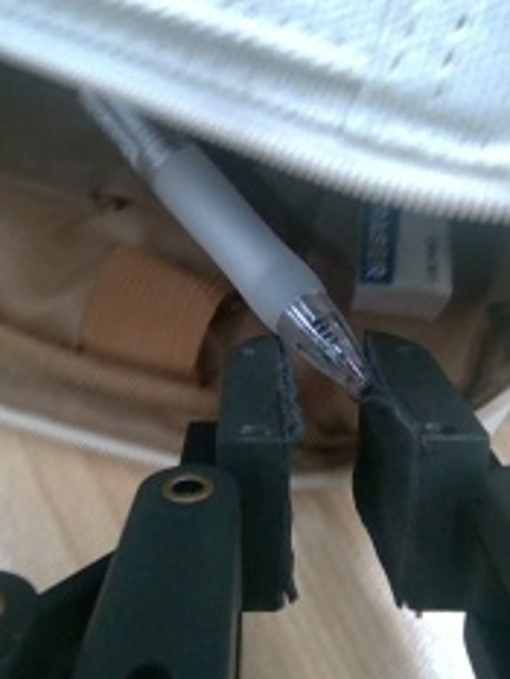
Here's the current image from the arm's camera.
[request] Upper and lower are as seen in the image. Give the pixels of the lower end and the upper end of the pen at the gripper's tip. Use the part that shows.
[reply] <370, 385> and <92, 85>
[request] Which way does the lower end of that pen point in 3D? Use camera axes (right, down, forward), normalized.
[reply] (0.59, 0.69, -0.41)
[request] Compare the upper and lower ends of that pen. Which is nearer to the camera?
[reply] lower
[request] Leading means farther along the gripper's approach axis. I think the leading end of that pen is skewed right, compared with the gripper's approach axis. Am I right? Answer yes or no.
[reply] no
